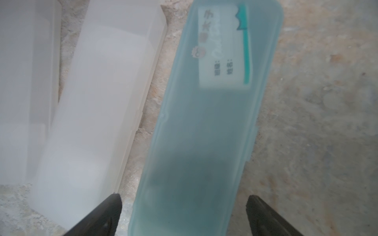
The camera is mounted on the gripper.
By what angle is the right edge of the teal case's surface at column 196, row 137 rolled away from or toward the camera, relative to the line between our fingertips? toward the camera by 12°
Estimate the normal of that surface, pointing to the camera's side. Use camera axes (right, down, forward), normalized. [-0.18, -0.12, -0.98]
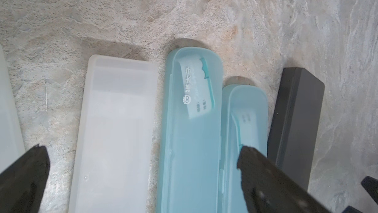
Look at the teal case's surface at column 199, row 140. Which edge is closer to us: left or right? the left edge
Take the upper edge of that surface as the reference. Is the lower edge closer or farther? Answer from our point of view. farther
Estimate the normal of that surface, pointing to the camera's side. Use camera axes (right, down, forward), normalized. [0.58, 0.21, -0.78]
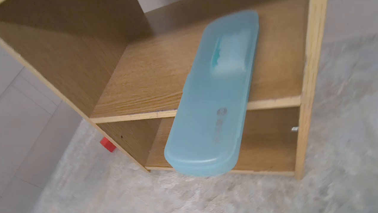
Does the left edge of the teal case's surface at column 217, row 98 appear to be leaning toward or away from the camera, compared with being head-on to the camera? away from the camera
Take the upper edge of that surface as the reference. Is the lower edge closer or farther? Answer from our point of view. closer
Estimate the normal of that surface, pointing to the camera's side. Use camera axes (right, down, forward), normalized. [-0.43, -0.66, -0.62]
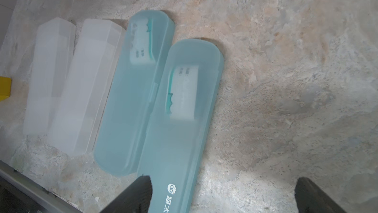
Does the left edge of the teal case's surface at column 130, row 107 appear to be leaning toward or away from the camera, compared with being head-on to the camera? away from the camera
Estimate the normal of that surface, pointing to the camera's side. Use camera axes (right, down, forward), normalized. [-0.52, -0.09, -0.85]
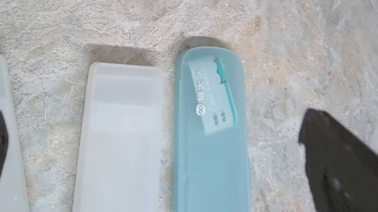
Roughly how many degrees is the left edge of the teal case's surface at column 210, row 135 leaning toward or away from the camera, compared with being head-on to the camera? toward the camera by 29°
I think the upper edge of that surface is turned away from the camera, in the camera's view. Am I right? no
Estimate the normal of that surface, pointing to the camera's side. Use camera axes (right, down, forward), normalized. [0.42, 0.13, -0.90]
